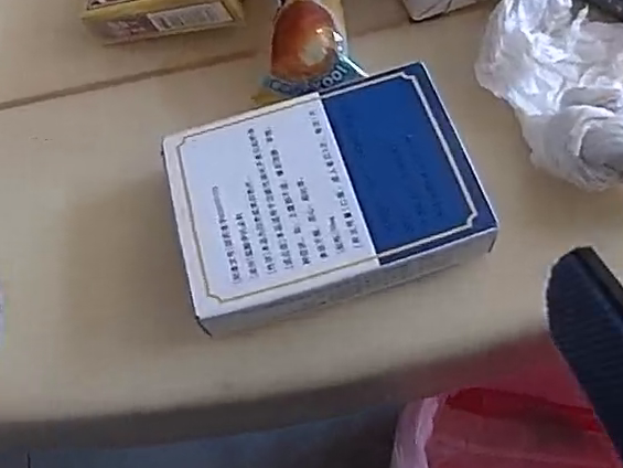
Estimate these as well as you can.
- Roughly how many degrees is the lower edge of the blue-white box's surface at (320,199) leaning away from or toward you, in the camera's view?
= toward by 26°
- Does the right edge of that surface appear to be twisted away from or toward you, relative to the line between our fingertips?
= toward
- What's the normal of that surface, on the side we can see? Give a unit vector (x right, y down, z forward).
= x=-0.10, y=-0.39, z=-0.92
